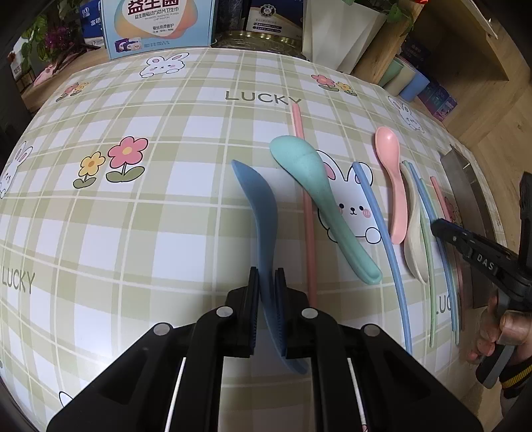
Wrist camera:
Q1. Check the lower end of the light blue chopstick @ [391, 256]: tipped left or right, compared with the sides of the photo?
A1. right

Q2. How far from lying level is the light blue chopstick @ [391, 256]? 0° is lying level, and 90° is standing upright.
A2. 1°

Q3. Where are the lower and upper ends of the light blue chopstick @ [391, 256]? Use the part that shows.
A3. [409, 355] and [354, 161]

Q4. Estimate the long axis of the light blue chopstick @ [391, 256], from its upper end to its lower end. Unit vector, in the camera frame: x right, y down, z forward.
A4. x=0.21, y=0.91, z=-0.35

